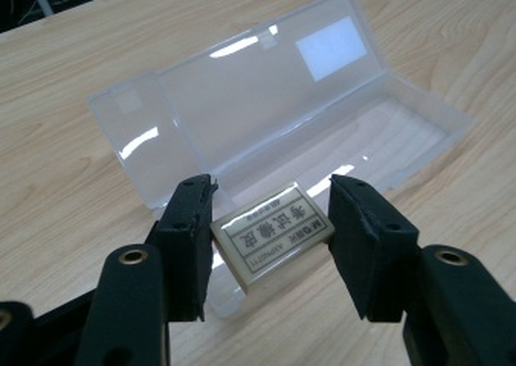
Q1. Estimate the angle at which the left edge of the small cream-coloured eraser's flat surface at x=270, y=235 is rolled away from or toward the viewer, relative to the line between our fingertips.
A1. 2° toward.

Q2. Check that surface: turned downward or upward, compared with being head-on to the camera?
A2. Up.

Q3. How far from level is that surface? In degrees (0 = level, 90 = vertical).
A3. 8°.

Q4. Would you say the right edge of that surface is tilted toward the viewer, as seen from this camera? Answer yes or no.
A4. No.

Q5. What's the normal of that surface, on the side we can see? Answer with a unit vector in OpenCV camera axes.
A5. [0.10, -0.48, -0.87]

